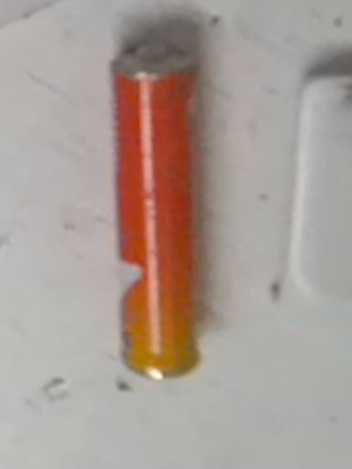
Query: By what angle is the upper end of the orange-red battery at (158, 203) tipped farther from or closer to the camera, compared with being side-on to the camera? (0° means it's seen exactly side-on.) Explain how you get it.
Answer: Ends: upper (155, 30); lower (161, 376)
Axis, lower to upper (right, down, forward): [0.00, -0.92, -0.38]
Result: Closer by 22 deg.
